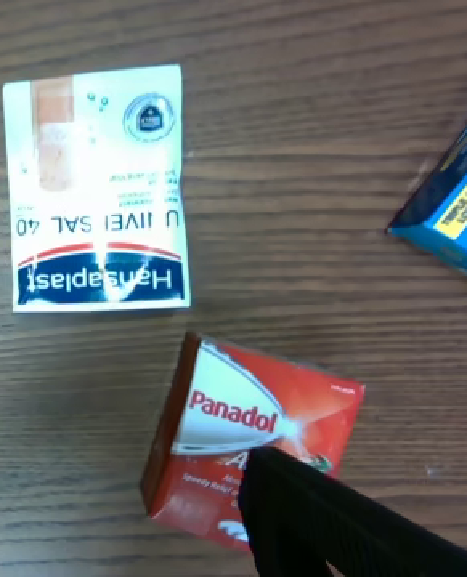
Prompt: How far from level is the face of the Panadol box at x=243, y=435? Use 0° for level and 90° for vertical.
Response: 0°

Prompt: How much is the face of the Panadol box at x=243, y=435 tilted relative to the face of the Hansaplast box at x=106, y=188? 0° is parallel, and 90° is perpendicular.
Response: 4°

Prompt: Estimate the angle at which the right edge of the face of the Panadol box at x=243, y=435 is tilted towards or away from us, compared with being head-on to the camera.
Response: 16° away from us

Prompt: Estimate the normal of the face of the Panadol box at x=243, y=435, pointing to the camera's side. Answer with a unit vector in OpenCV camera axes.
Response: (0.27, 0.02, -0.96)

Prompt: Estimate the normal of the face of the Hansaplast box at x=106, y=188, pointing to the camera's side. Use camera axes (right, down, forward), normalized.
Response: (0.20, 0.01, -0.98)

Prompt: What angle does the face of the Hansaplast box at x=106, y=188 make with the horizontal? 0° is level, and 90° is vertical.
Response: 4°

